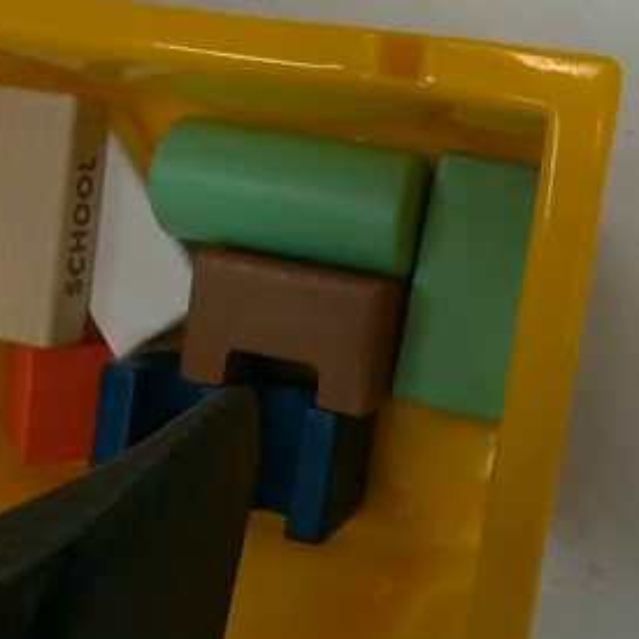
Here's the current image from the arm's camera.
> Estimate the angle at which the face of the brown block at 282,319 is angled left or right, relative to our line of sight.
26 degrees left
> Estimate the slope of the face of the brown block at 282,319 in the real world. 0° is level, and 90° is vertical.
5 degrees
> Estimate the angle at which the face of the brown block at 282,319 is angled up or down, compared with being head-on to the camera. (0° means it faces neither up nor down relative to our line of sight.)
9 degrees down
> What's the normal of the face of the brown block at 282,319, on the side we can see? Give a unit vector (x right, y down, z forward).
[-0.40, 0.14, -0.91]
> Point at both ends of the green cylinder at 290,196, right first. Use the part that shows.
422,217 and 149,175
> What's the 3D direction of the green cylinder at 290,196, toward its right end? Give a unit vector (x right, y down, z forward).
[0.91, 0.18, -0.38]
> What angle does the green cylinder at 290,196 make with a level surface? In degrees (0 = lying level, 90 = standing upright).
3 degrees
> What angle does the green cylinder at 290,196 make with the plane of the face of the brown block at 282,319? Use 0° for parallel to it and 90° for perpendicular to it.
0 degrees
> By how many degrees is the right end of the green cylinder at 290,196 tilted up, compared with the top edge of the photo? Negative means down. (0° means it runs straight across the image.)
-9
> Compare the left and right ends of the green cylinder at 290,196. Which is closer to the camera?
the right end
